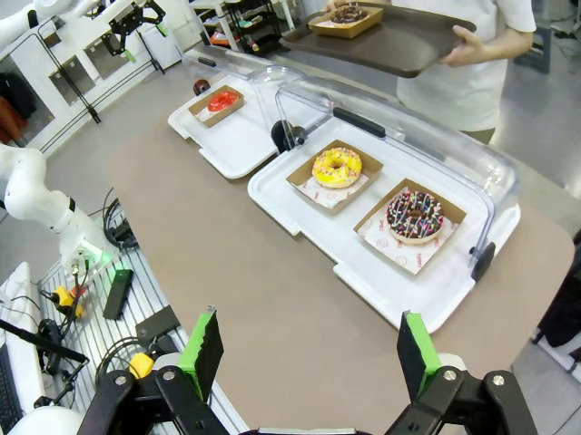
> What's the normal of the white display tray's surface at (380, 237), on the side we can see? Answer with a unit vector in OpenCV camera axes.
[-0.27, -0.58, -0.77]
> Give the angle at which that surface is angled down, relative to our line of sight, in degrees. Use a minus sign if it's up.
-32
